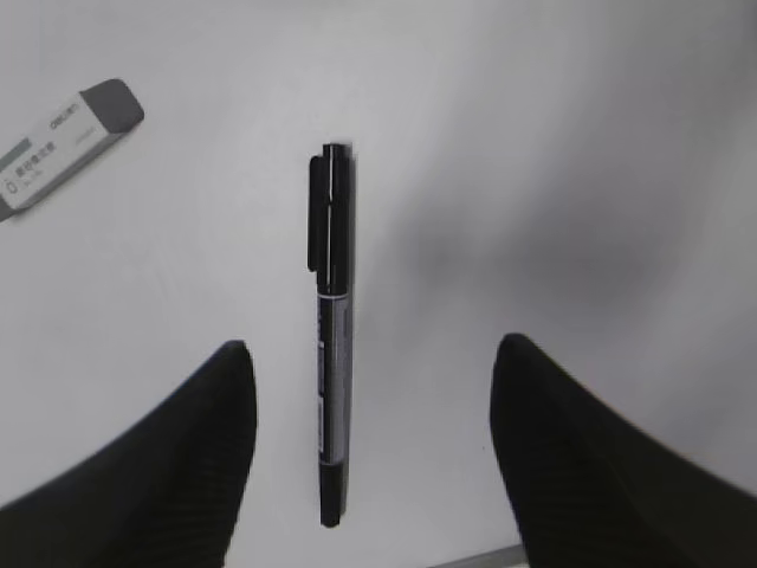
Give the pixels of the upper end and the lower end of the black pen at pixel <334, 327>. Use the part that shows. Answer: <335, 144> and <333, 526>
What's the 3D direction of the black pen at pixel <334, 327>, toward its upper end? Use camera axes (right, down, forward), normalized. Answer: [0.02, -0.96, -0.27]
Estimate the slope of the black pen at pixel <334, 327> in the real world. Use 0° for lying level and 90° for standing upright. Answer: 0 degrees
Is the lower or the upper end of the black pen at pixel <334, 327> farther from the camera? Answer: lower
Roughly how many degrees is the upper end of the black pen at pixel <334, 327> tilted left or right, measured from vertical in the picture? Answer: 0 degrees
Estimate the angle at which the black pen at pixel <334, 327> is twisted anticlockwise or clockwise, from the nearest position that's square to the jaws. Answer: clockwise by 1 degree
